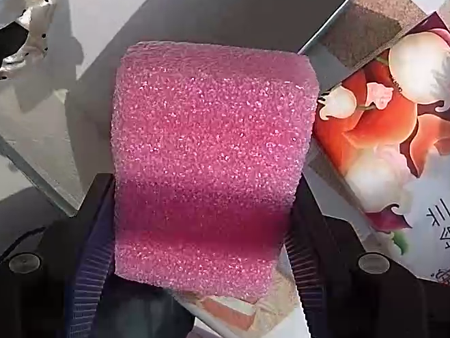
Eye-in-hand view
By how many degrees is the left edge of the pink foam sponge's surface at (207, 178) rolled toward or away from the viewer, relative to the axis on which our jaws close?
away by 7°
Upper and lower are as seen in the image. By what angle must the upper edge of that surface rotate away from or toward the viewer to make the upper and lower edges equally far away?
turn it away from the viewer by 28°
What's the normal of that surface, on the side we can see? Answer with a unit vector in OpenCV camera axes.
x=-0.07, y=0.45, z=-0.89
